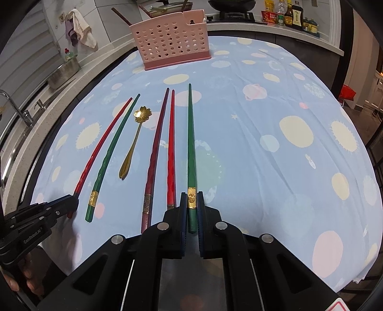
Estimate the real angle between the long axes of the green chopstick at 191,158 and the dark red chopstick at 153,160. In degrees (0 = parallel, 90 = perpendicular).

1 degree

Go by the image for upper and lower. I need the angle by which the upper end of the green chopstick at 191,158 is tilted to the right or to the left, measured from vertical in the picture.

to the left by 1 degree

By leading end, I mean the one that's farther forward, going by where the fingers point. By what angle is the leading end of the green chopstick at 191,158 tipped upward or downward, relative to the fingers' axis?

upward by 40 degrees

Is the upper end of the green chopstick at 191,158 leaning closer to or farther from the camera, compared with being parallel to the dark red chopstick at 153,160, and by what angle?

farther from the camera by 1 degree

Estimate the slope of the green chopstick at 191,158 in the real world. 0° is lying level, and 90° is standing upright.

3 degrees

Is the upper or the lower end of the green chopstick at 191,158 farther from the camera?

the upper end

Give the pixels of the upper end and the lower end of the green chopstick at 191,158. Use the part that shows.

190,83 and 193,233

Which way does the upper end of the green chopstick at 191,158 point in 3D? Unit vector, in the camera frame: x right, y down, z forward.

(-0.02, -0.80, 0.60)

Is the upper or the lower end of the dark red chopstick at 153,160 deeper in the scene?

the upper end

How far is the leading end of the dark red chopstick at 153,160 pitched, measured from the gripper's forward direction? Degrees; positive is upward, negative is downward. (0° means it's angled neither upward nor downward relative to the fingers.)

41

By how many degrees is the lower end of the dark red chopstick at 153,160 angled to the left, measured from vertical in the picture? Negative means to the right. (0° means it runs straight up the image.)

9

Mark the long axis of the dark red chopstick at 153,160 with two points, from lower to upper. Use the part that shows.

145,233 and 168,88

